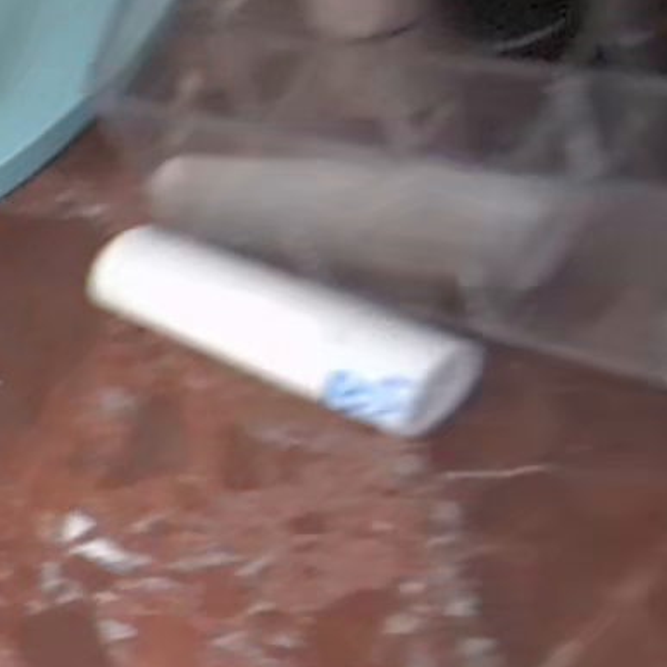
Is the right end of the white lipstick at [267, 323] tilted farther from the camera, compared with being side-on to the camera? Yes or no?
No.
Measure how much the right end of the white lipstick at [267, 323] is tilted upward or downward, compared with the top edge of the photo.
Downward by 23 deg.
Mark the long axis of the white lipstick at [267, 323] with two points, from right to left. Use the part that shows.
[461, 405] and [99, 252]
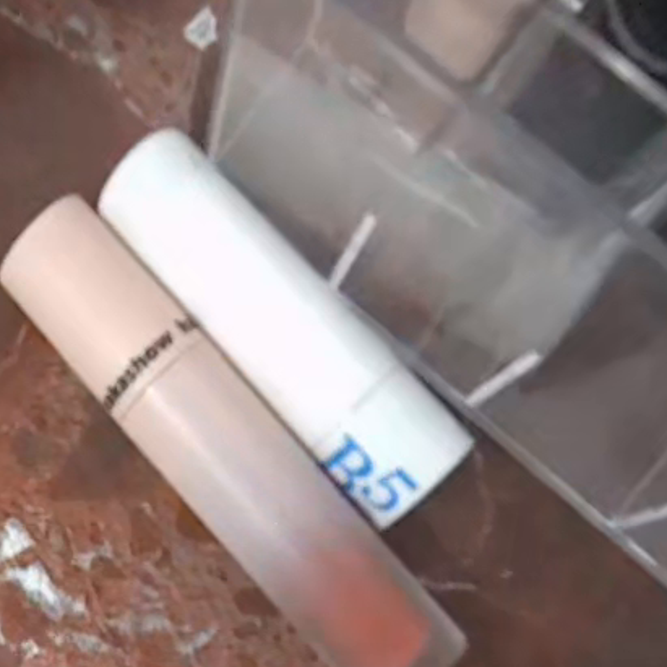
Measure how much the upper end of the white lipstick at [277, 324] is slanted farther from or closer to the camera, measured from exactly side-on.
Farther from the camera by 7 deg.
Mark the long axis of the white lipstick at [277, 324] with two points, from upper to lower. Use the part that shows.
[124, 157] and [431, 492]
